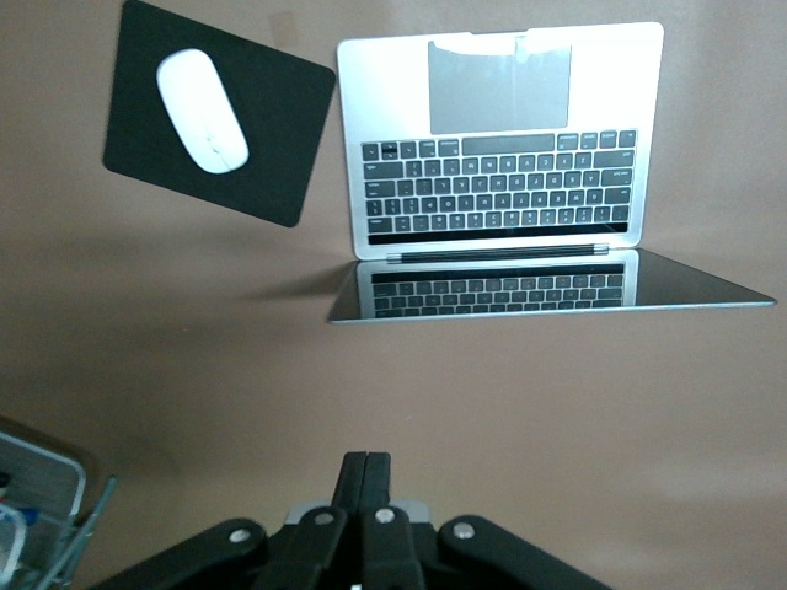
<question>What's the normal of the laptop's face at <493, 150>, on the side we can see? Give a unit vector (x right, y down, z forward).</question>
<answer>x=-0.01, y=0.32, z=-0.95</answer>
